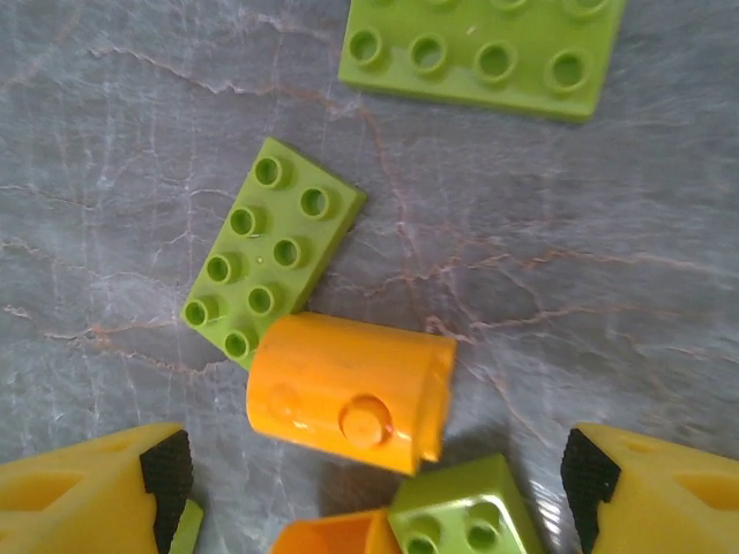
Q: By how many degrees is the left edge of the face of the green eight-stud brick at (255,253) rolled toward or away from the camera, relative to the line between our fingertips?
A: 16 deg away from the camera.
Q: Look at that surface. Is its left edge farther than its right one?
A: Yep.
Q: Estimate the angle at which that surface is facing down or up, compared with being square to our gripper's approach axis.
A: 20 deg up.
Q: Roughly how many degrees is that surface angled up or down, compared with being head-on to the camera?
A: 4 deg down.
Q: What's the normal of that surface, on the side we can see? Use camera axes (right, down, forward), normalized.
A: x=-0.29, y=0.11, z=-0.95
